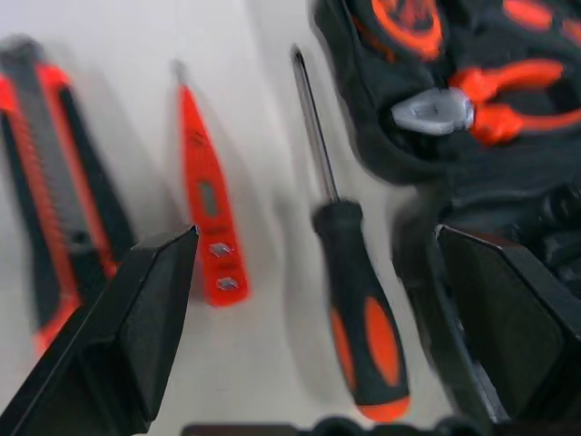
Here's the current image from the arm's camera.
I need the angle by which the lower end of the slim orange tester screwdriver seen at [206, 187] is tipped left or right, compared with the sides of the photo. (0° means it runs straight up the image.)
13° right
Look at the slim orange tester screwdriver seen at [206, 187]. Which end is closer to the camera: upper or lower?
The lower end
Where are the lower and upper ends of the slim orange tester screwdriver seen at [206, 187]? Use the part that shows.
[233, 304] and [178, 61]
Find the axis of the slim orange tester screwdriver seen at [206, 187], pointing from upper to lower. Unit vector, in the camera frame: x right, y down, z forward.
x=0.27, y=0.92, z=-0.29
